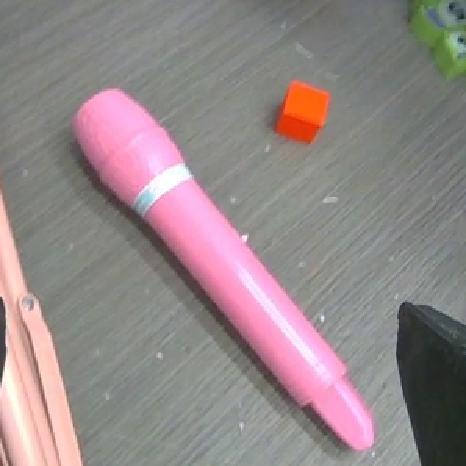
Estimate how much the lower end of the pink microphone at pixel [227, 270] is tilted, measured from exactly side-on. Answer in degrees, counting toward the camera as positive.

6

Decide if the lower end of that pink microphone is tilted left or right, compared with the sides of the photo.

right

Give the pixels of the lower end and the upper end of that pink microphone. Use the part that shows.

[373, 443] and [86, 102]

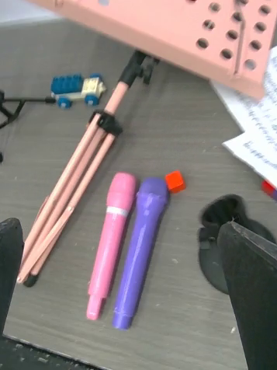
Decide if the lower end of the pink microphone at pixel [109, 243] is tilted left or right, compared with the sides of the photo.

left

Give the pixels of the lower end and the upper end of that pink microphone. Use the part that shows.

[91, 319] and [126, 173]

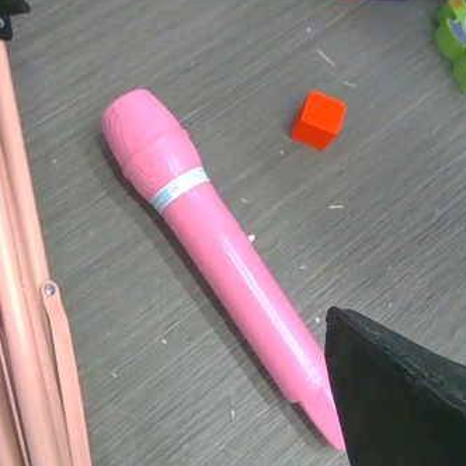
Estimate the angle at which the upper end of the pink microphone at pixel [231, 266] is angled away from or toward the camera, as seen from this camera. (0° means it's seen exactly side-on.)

away by 2°

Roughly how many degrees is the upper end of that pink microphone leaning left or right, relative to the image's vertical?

left by 33°

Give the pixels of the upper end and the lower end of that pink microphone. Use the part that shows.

[119, 97] and [349, 445]

